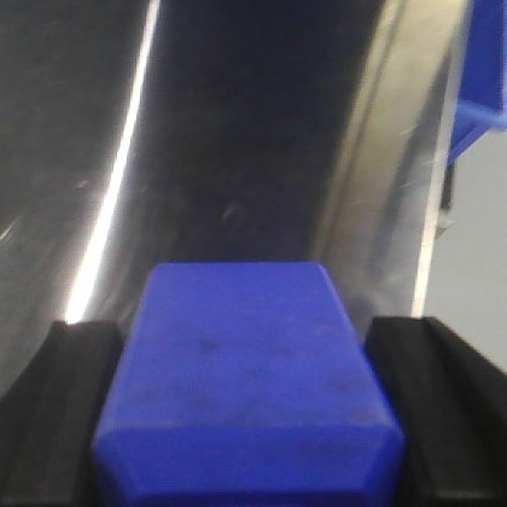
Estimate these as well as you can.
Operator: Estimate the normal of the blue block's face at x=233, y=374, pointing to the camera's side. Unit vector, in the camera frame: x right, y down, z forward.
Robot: (0.00, -0.93, -0.37)
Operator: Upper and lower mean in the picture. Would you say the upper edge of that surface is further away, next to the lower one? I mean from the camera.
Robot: Yes.
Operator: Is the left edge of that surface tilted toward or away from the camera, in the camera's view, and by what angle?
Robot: 2 degrees away from the camera.
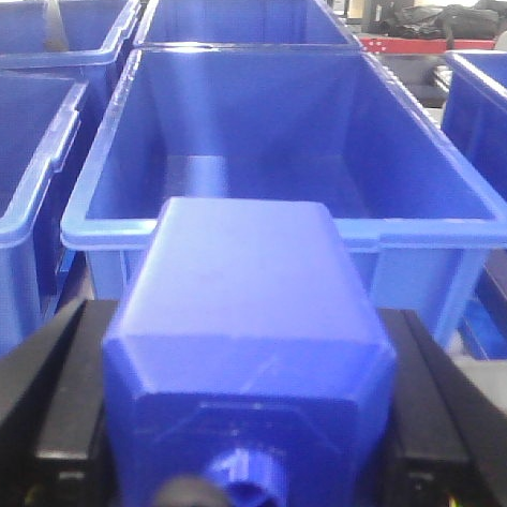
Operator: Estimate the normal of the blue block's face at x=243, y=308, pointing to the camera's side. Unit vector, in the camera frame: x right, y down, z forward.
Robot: (0.05, -0.86, -0.51)
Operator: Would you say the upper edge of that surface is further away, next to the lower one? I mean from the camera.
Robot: Yes.
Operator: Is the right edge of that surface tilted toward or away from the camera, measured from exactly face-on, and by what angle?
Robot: 4 degrees away from the camera.
